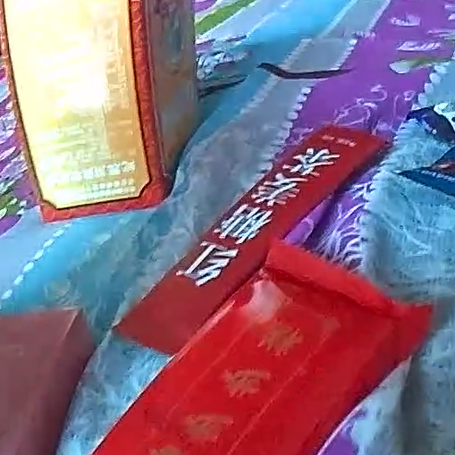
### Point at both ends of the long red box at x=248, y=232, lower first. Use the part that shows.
x=140, y=357 and x=369, y=120

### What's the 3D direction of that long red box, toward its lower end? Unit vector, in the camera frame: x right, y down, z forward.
(-0.61, 0.59, -0.53)

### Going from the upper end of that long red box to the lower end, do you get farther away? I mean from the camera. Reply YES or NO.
NO

